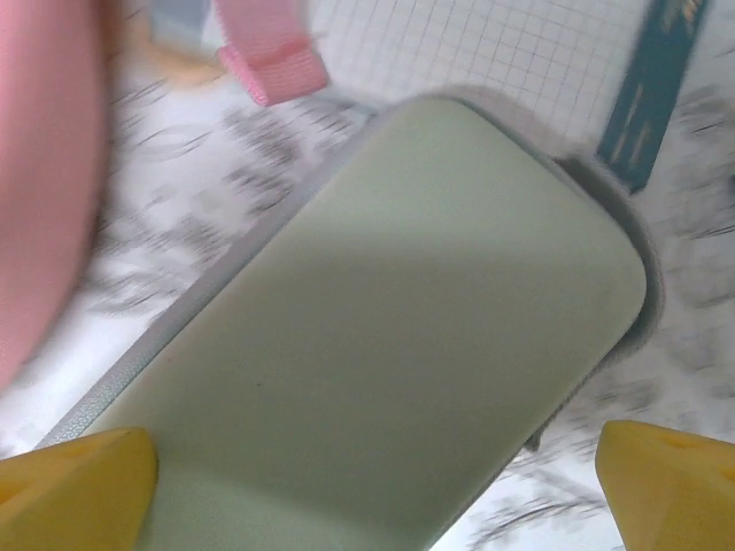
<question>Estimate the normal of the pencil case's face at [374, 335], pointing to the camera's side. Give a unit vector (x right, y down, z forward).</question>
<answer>[0.08, -0.09, -0.99]</answer>
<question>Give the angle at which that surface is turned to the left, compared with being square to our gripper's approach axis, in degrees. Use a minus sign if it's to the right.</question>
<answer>-6</answer>
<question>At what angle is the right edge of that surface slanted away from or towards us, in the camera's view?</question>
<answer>6° away</answer>
